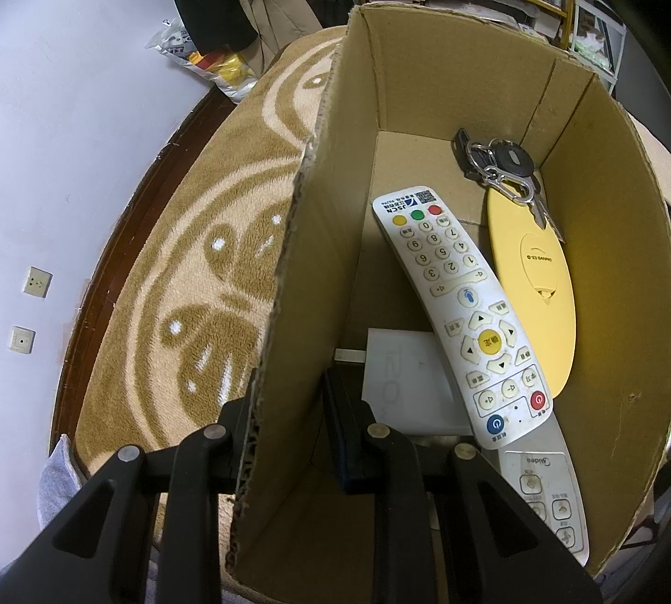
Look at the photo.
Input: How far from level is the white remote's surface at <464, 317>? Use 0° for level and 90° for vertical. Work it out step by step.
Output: Normal (right, down, forward): [-0.22, -0.42, -0.88]
Up: [-0.18, -0.25, -0.95]
Result: 11°
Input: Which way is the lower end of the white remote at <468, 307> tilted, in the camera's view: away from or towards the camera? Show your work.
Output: Ends: lower <519, 438>; upper <392, 186>
Axis, upper to lower (right, down, forward): [0.29, 0.84, -0.46]
Result: towards the camera
